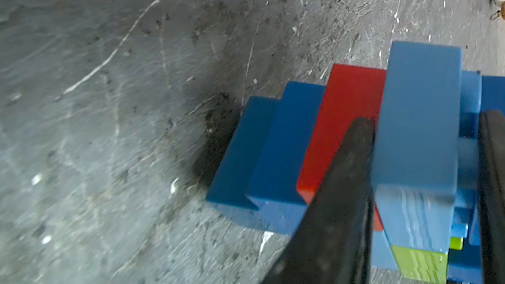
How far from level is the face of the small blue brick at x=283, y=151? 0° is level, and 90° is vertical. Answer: 78 degrees
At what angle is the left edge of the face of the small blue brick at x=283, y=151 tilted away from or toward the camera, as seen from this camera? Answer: 17 degrees away from the camera
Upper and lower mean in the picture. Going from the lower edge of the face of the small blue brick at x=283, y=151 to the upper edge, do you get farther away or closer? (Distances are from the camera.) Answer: Farther away
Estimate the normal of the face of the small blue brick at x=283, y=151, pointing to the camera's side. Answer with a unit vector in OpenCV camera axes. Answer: [-0.32, -0.34, -0.88]
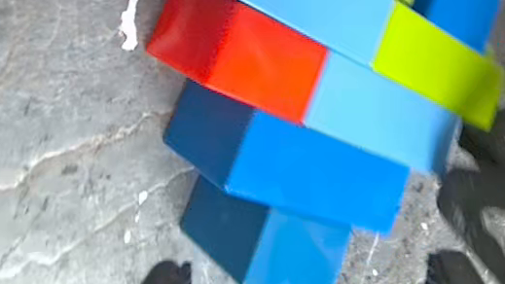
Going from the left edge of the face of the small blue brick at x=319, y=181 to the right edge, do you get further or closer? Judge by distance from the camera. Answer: Further
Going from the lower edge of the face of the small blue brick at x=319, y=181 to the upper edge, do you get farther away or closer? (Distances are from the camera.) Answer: Closer
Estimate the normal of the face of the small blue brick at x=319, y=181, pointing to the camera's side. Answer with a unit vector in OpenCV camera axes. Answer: [0.57, 0.30, -0.76]
